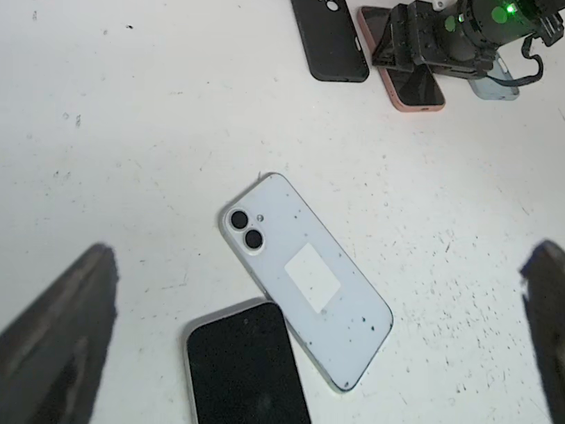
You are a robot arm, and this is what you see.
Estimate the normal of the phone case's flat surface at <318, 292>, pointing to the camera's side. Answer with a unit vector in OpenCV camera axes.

[0.28, -0.43, -0.86]

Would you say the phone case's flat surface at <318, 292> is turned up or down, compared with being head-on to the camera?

up

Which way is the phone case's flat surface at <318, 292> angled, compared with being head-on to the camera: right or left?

right

